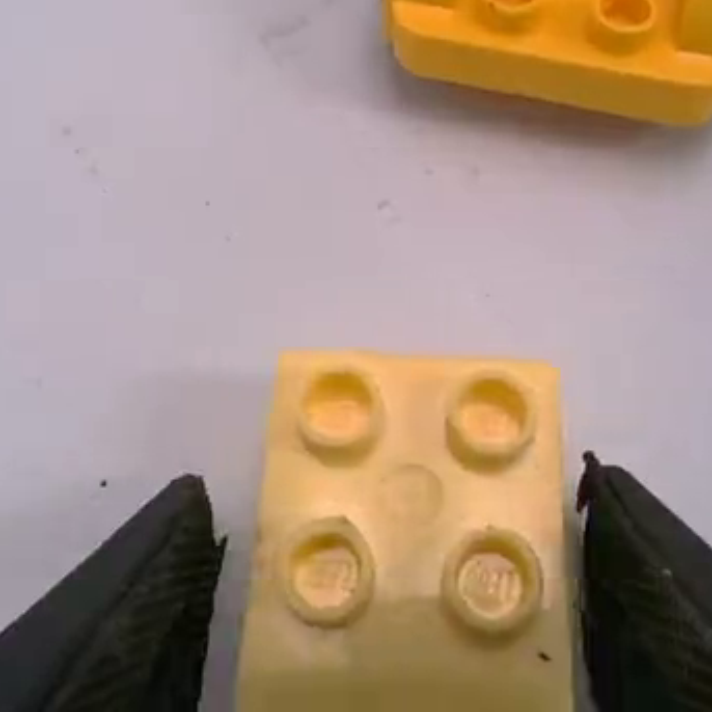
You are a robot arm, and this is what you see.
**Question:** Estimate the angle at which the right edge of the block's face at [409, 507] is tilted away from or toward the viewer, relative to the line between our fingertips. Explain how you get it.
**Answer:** Normal (right, down, forward): x=-0.06, y=-0.31, z=-0.95
Line between the fingertips: x=1.00, y=0.00, z=-0.05
Result: 0°

